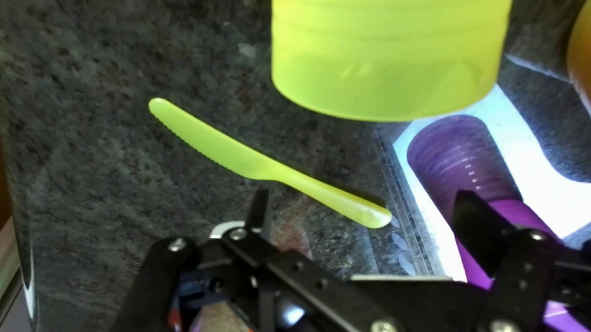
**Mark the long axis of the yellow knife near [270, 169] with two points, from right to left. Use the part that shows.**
[389, 223] and [144, 111]

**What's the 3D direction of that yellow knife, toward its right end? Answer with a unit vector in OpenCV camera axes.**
(0.83, 0.40, 0.40)

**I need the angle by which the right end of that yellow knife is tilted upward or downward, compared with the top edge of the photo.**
Downward by 25°.

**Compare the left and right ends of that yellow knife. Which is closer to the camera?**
The left end.

